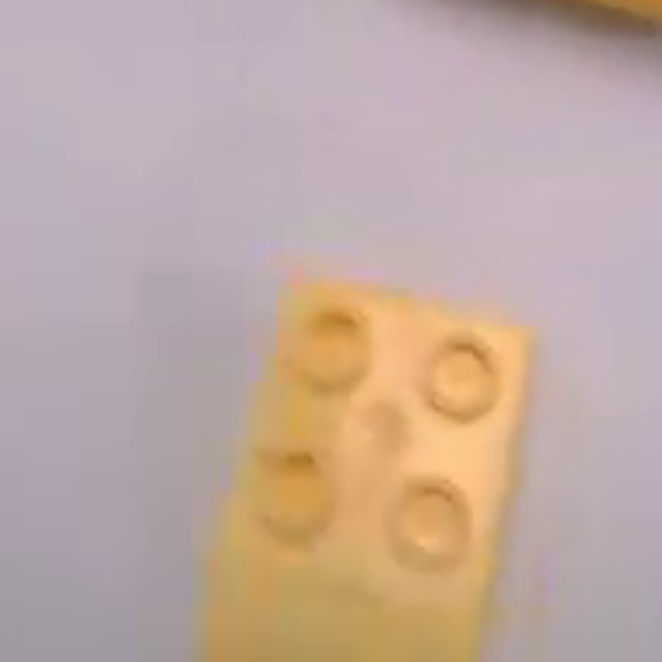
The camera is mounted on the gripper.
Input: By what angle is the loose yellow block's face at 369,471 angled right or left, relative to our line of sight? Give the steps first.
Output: Normal (right, down, forward): [-0.10, -0.16, -0.98]
Result: left by 4 degrees
